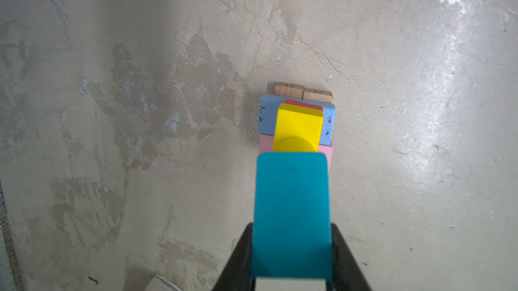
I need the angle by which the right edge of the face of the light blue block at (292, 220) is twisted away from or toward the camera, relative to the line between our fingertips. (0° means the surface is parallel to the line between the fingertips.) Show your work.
Normal (right, down, forward): (-0.18, -0.24, -0.95)
Line between the fingertips: (0.99, 0.01, -0.14)
Result: 3 deg toward the camera

